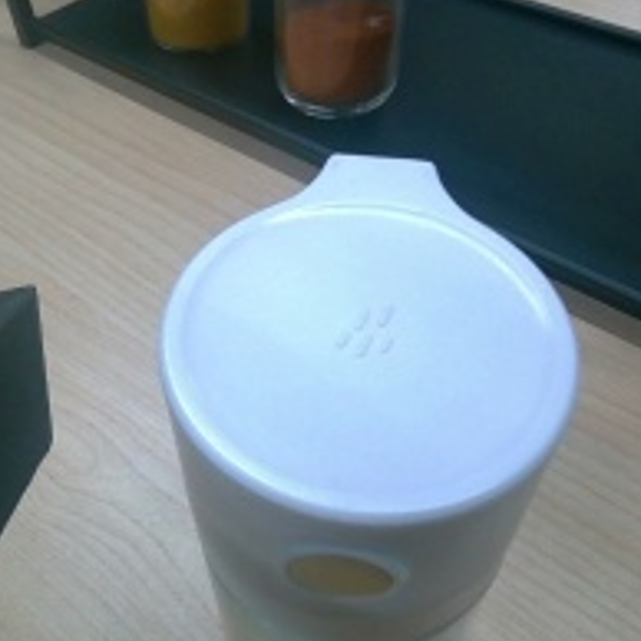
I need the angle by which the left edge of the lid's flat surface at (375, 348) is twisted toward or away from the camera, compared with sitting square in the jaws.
0°.
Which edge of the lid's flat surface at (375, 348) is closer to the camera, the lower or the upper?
The lower edge.
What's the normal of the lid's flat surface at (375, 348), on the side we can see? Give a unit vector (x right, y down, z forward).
(0.03, -0.62, -0.79)
